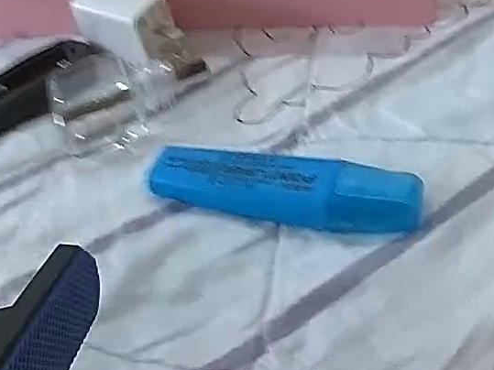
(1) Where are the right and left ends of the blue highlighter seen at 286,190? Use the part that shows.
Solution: 425,209 and 147,168
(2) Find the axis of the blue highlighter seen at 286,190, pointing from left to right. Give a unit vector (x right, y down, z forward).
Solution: x=0.89, y=0.14, z=-0.43
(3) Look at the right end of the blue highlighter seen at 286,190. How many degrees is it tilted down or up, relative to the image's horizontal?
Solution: 8° down
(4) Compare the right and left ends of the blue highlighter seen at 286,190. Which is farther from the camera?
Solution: the left end
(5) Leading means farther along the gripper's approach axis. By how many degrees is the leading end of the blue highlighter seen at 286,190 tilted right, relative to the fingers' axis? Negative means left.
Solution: -68
